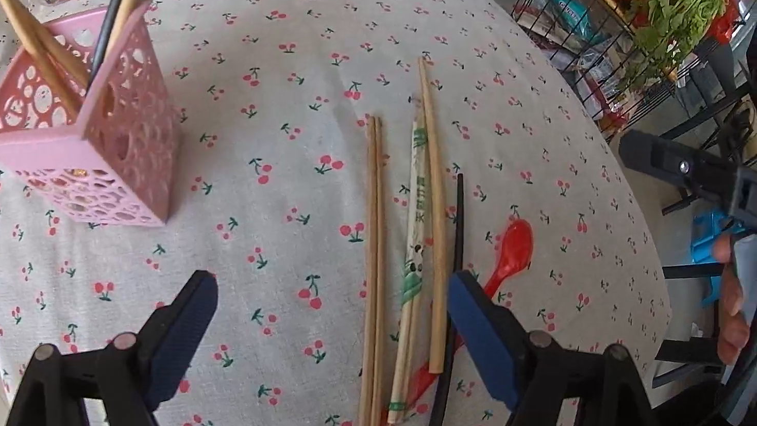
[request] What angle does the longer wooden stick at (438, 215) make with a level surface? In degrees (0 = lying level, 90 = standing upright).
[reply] 2 degrees
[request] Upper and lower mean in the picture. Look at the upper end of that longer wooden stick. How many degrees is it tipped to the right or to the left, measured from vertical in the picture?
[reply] 3 degrees left
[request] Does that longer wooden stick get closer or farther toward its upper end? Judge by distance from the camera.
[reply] farther
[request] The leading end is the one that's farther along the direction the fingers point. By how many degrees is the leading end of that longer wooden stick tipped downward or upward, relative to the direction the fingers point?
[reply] 48 degrees up
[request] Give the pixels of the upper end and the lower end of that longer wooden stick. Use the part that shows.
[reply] (421, 56) and (437, 373)
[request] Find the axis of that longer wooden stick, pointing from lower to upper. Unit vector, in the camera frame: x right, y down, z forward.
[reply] x=0.03, y=-0.92, z=0.39
